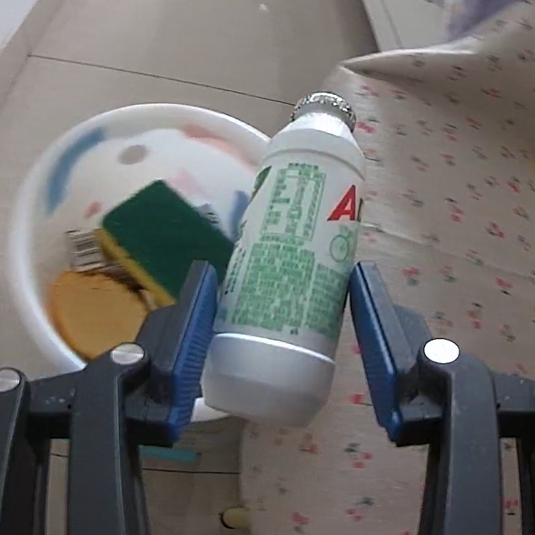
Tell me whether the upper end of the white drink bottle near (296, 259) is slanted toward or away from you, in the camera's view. away
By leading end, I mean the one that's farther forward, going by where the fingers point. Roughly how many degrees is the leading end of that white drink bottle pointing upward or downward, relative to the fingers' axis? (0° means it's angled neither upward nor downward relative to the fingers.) up by 41°
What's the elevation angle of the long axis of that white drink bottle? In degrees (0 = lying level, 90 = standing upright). 5°
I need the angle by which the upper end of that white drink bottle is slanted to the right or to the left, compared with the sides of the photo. right by 11°
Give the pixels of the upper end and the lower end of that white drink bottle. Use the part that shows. (326, 91) and (263, 424)
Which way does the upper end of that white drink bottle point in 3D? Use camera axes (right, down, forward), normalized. x=0.20, y=-0.92, z=0.34
